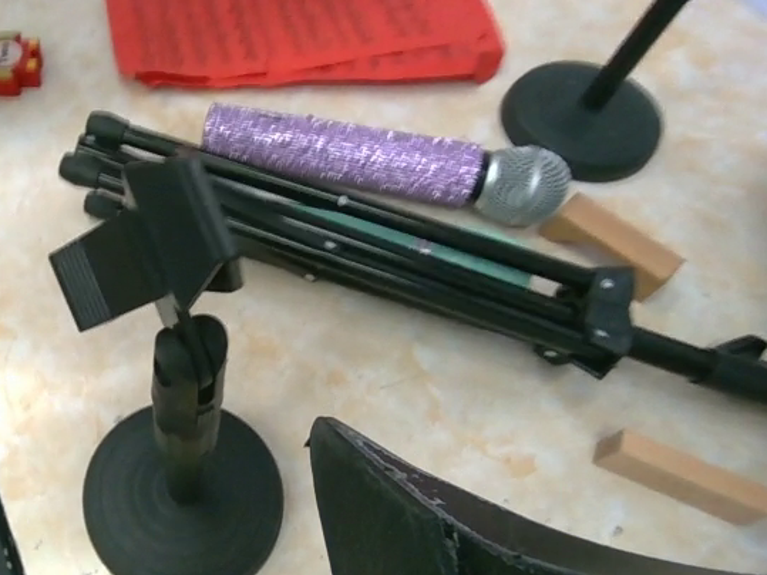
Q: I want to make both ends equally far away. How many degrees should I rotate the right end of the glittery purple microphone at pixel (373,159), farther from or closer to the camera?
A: turn it closer to the camera by 4°
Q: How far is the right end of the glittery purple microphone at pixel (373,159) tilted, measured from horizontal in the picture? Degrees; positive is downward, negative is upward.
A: 11
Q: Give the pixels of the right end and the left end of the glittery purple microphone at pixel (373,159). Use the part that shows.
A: (565,198) and (204,126)
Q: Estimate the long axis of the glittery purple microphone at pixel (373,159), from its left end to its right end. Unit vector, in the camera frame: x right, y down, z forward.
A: [0.96, 0.25, 0.13]
